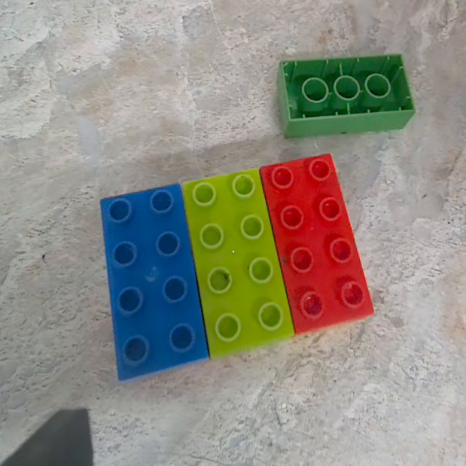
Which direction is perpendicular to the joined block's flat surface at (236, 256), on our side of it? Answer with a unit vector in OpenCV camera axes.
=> [0.00, -0.24, -0.97]
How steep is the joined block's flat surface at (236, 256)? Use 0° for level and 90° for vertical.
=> 1 deg.
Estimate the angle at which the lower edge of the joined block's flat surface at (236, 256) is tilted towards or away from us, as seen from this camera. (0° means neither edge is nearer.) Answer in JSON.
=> {"direction": "towards", "degrees": 12}
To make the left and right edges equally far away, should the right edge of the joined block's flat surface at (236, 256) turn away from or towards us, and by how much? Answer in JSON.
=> {"turn": "none", "degrees": 0}
